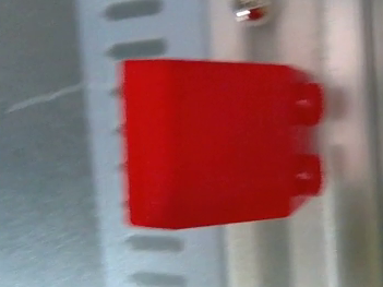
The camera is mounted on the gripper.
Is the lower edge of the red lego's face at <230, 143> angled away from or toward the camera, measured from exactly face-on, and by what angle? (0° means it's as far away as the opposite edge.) 2° away from the camera
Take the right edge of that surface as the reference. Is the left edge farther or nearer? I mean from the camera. nearer
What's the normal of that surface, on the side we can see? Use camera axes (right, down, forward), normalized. [0.29, 0.03, -0.96]
